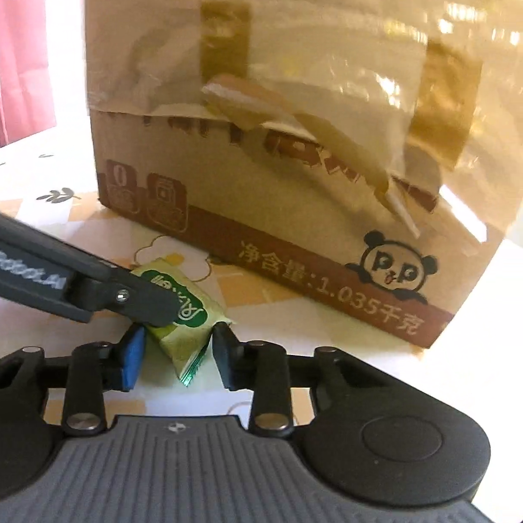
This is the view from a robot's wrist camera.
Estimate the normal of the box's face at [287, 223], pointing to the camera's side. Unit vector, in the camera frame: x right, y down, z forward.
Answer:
[-0.41, 0.54, -0.73]
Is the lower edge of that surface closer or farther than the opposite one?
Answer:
Farther.
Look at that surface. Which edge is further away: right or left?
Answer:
Left.
